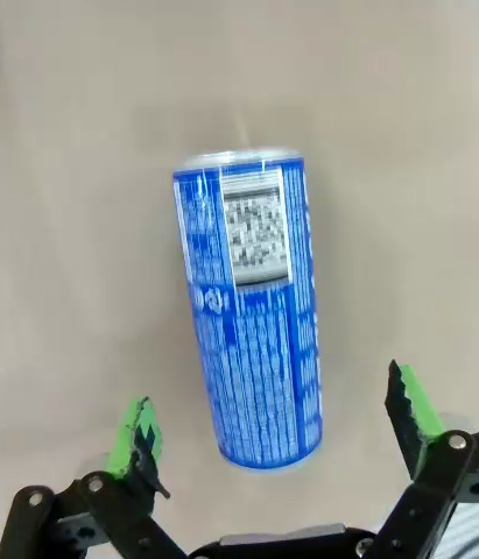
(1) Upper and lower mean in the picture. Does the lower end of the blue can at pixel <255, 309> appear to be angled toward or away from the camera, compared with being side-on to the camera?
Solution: away
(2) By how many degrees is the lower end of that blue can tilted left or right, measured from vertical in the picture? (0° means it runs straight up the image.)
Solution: 7 degrees right
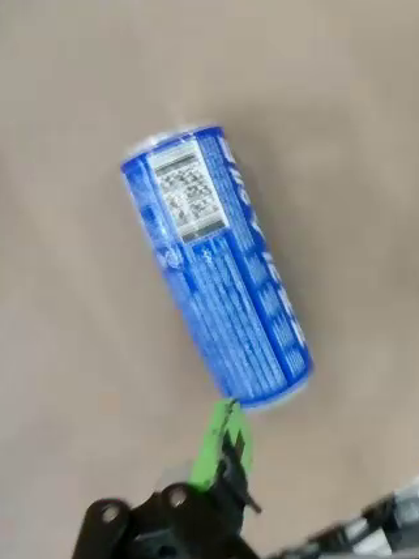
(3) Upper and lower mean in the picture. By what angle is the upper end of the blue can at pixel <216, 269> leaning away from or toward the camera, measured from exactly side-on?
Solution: 11 degrees toward
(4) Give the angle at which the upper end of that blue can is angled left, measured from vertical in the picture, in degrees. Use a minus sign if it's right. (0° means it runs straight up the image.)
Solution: 20
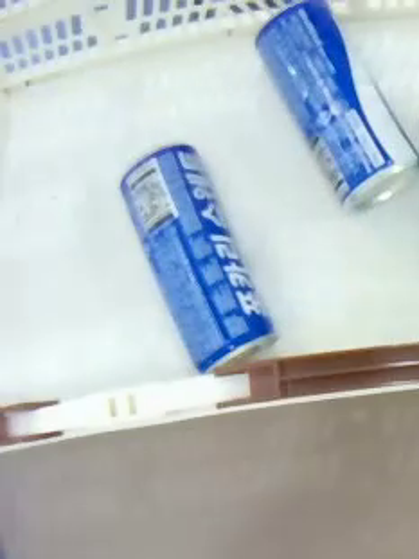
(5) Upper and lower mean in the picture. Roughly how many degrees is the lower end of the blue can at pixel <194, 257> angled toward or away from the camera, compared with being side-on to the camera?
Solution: 18 degrees toward
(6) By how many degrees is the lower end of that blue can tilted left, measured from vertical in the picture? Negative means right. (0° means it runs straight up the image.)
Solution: -23
